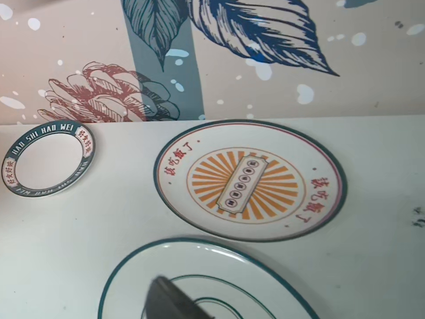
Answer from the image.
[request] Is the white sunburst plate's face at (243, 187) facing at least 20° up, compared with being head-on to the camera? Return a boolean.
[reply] True
